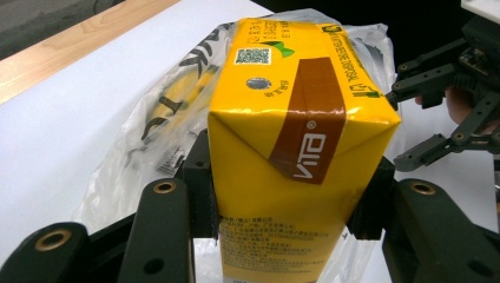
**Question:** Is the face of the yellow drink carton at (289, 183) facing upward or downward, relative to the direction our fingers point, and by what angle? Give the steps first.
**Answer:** Normal (right, down, forward): (-0.05, 0.60, -0.80)
Fingers: (0.00, -0.32, 0.95)
Result: Downward by 18 degrees

